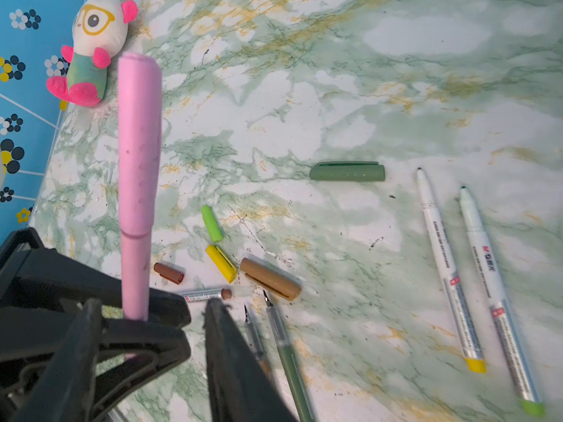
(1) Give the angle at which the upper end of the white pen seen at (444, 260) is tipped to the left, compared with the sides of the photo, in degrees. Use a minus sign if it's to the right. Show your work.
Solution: Ends: upper (417, 167); lower (478, 372)
Result: 17
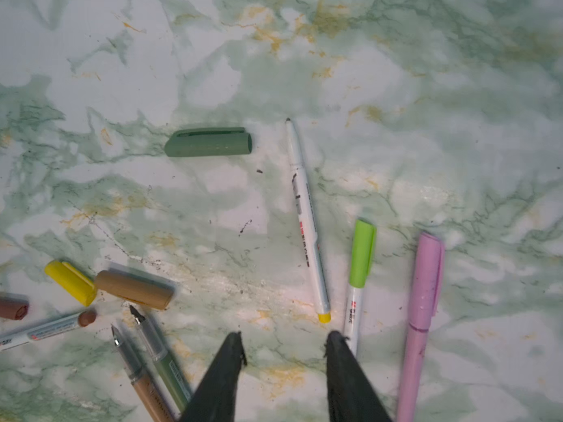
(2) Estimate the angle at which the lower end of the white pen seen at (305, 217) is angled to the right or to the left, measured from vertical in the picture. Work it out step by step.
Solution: Ends: lower (325, 323); upper (288, 118)
Result: 10° right
